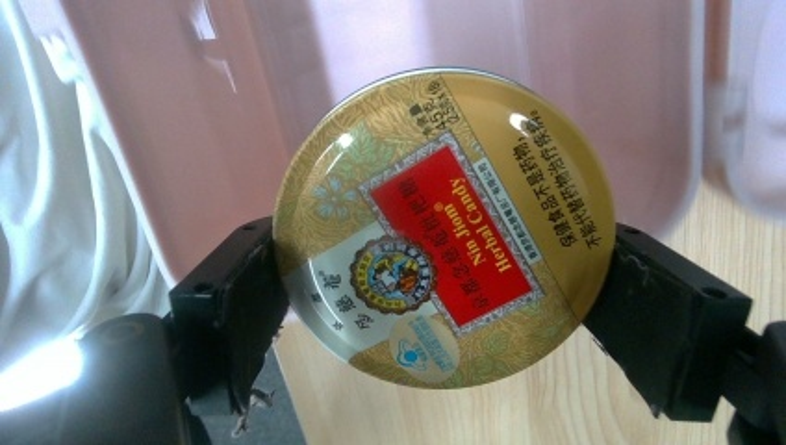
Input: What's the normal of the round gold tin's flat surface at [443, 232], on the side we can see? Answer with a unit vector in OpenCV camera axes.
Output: (-0.05, 0.28, -0.96)
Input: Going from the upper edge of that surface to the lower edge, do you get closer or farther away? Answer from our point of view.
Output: Farther away.
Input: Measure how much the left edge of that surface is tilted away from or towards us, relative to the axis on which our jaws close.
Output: 3° away.
